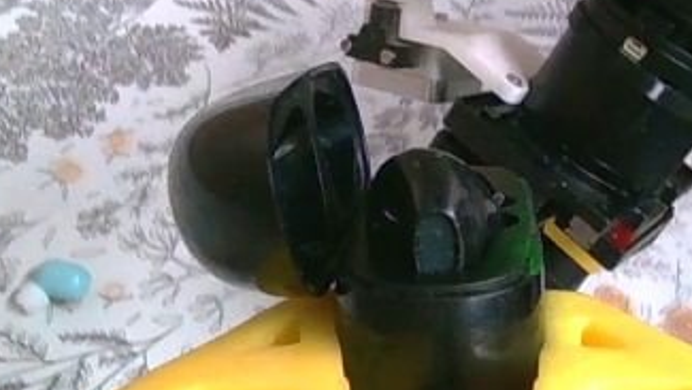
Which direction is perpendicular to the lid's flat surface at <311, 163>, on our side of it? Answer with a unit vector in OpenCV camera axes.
[0.90, -0.24, -0.37]
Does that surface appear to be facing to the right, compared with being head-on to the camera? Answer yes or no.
yes
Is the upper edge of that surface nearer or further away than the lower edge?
further away
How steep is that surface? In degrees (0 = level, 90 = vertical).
54 degrees
